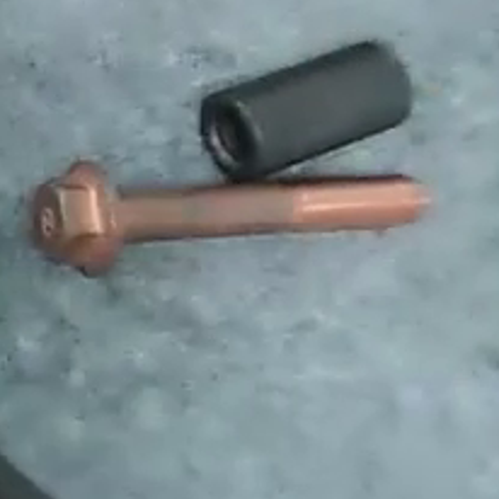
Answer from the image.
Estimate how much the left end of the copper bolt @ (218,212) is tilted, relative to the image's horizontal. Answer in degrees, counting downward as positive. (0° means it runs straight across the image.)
3
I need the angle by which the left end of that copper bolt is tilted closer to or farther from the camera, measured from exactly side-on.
Closer to the camera by 34°
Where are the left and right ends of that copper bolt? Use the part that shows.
(31,223) and (427,200)
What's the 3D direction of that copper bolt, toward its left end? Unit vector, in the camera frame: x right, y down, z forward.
(-0.82, 0.07, -0.57)
